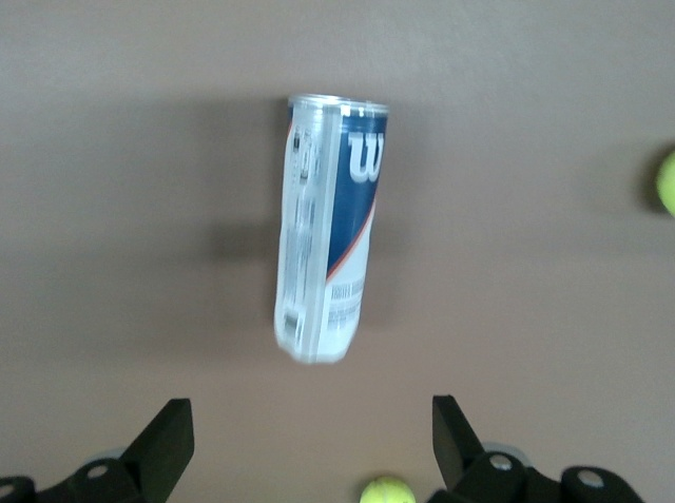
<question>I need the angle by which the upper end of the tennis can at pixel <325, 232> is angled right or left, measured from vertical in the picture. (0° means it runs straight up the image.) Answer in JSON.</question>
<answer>{"direction": "right", "degrees": 7}</answer>
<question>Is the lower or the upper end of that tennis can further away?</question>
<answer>Lower.</answer>
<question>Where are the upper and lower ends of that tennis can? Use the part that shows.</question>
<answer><341, 97> and <309, 364></answer>
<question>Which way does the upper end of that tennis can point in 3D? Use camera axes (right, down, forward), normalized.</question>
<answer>x=0.12, y=-0.91, z=-0.39</answer>
